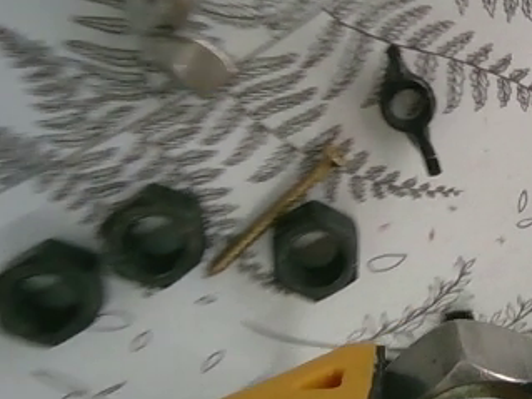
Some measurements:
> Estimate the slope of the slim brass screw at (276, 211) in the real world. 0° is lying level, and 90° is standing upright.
3 degrees
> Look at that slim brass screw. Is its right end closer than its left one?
yes
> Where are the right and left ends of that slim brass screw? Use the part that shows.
(341, 152) and (208, 273)
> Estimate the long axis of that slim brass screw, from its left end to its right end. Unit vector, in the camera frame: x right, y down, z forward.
[0.69, -0.65, -0.31]
